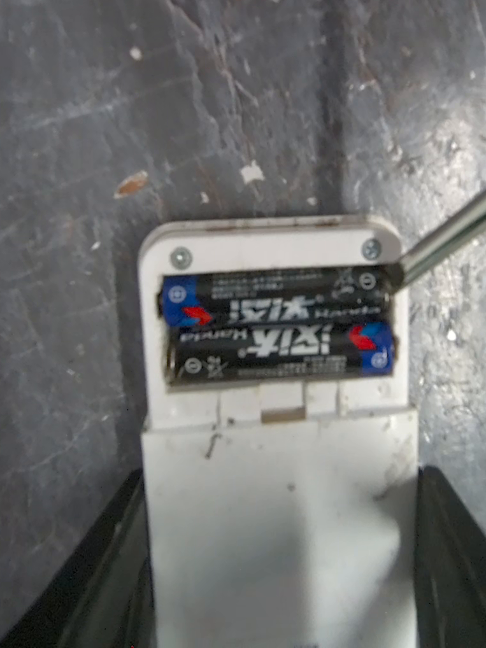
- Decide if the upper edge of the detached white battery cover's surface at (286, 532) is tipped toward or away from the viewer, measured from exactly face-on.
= toward
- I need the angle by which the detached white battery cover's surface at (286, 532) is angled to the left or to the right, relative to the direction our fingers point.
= right by 5 deg
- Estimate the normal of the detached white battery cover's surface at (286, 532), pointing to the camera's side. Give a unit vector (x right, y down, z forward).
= [0.00, 0.25, -0.97]
